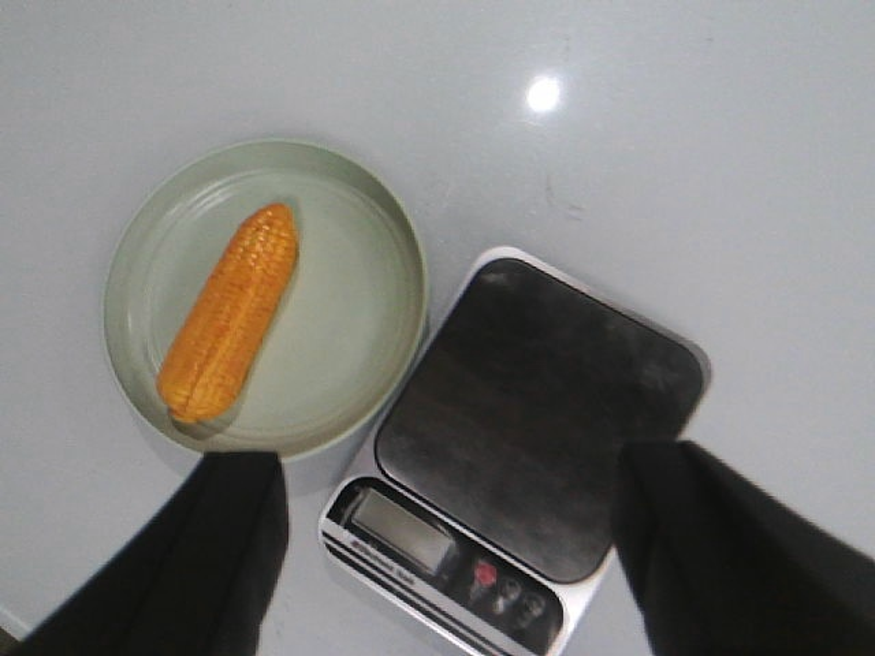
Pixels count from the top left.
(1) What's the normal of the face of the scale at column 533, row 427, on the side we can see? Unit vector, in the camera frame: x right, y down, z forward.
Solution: [-0.11, -0.12, -0.99]
